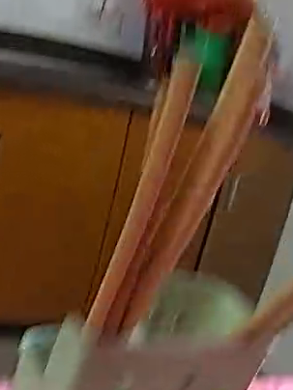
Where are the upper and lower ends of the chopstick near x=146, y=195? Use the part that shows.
x=186, y=55 and x=95, y=333
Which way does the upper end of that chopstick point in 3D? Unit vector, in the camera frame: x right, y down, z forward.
x=0.26, y=-0.68, z=-0.68
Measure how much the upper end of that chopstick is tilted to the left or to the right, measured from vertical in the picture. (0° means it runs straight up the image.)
Right by 18°.
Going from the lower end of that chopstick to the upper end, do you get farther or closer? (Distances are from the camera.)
Closer.
